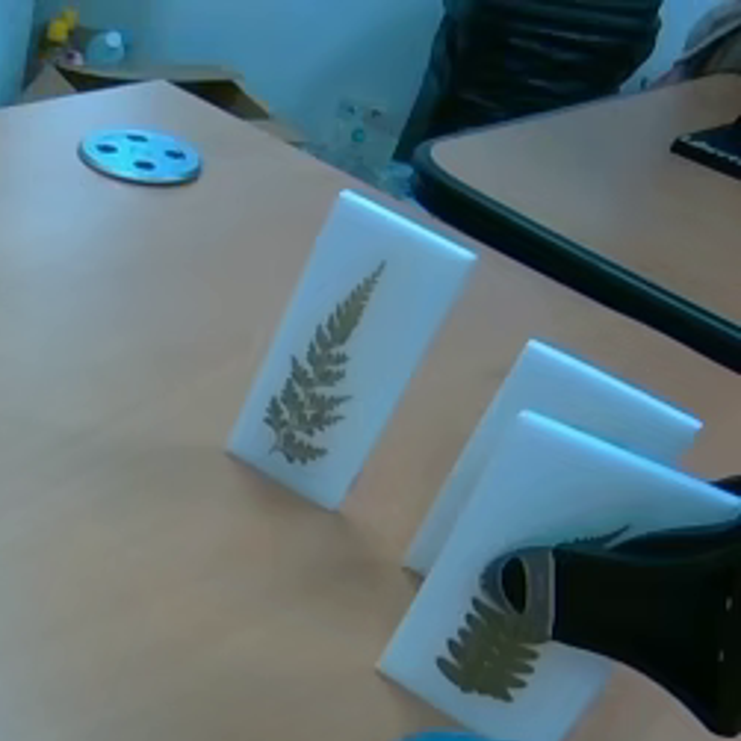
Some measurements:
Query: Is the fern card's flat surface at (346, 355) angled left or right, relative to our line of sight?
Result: Left.
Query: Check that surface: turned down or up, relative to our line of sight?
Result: Down.
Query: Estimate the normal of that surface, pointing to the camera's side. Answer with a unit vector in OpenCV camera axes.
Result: x=-0.31, y=0.31, z=-0.90
